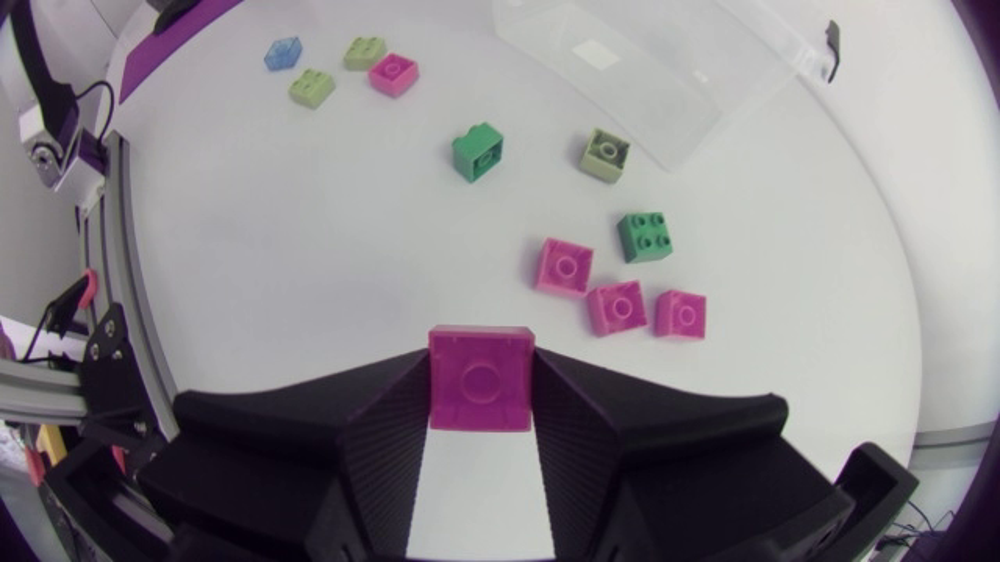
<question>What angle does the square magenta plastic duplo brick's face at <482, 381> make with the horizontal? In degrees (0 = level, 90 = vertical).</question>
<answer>16°.</answer>
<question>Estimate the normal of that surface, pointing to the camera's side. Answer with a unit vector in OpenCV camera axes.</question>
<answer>x=0.02, y=0.03, z=-1.00</answer>
